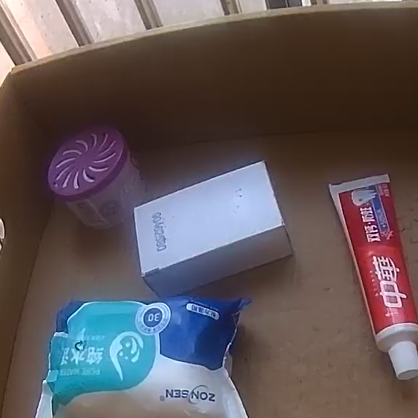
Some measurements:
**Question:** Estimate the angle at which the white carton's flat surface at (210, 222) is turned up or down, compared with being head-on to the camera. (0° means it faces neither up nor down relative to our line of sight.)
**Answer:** 35° up

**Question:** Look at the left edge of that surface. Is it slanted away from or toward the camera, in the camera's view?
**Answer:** away

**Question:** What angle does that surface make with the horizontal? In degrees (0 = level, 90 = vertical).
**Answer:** 2°

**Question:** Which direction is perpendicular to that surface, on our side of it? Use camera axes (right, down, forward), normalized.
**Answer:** (-0.30, -0.57, -0.77)

